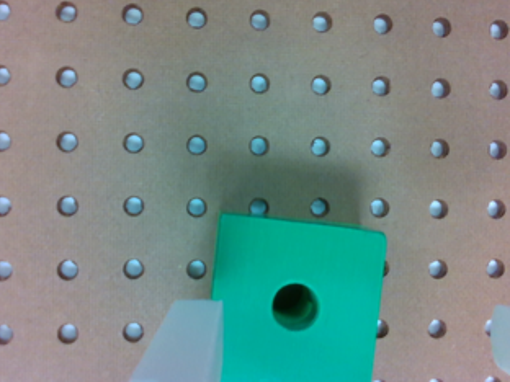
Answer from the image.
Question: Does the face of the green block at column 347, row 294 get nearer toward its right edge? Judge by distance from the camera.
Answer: Nope

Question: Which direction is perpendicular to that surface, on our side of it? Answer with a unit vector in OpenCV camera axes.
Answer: x=0.09, y=0.03, z=-1.00

